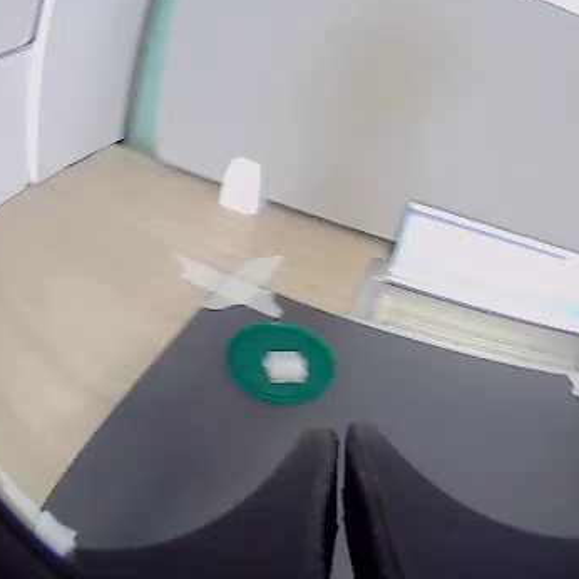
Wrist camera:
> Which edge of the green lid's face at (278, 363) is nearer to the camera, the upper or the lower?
Lower.
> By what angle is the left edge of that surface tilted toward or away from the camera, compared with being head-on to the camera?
7° toward.
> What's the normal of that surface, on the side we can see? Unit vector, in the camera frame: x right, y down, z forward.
(0.12, -0.77, -0.63)
